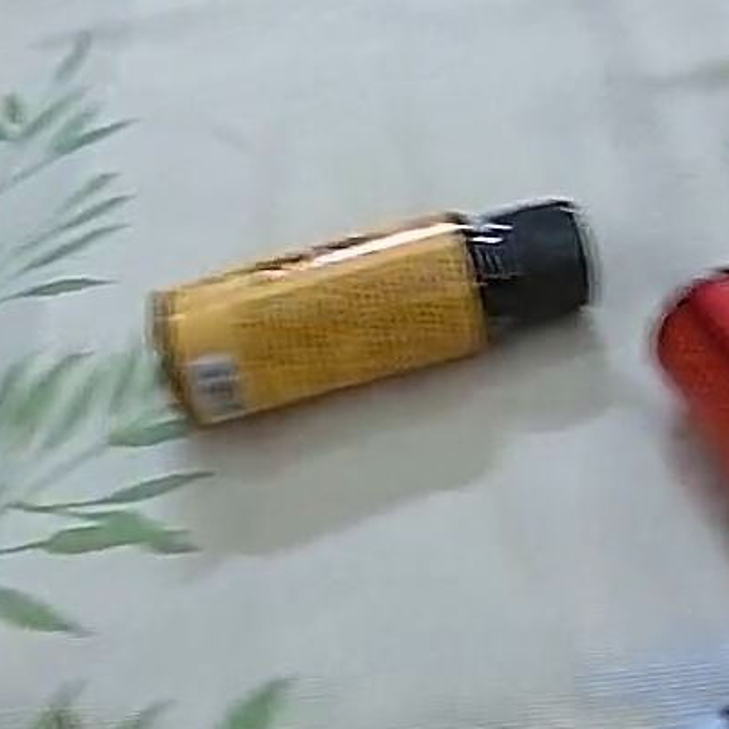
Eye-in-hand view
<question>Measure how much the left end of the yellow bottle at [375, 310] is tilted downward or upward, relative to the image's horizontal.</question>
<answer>Downward by 16 degrees.</answer>
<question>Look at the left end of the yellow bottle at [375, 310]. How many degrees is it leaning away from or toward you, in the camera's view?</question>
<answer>Toward me by 2 degrees.</answer>
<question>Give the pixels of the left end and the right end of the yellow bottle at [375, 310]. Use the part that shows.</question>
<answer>[164, 375] and [589, 251]</answer>
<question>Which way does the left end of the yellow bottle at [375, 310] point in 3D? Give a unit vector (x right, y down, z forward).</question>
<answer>(-0.96, 0.28, -0.01)</answer>
